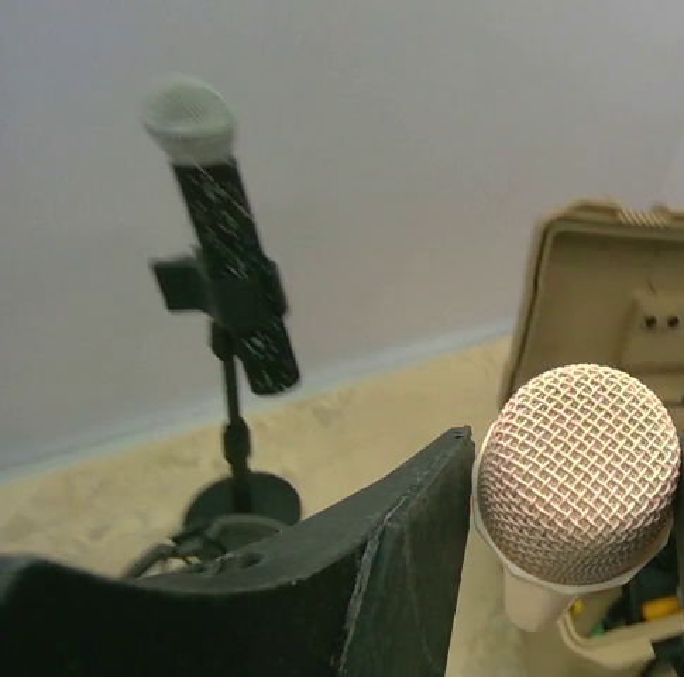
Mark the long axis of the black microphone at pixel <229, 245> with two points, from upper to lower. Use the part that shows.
<180, 76> and <273, 394>
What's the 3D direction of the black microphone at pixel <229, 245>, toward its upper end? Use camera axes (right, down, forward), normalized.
x=-0.18, y=-0.88, z=-0.44
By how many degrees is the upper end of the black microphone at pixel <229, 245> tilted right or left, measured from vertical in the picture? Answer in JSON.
{"direction": "left", "degrees": 16}
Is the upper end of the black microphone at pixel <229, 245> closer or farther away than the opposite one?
Closer.
